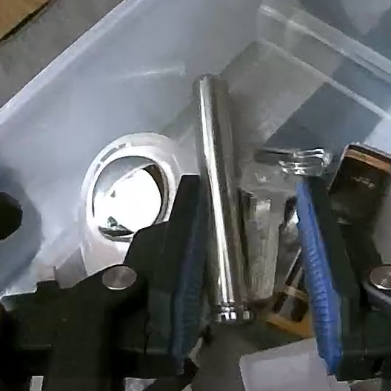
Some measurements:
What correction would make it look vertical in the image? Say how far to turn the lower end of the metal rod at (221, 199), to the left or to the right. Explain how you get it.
Ends: lower (234, 322); upper (209, 74)
Result: turn it 6° left
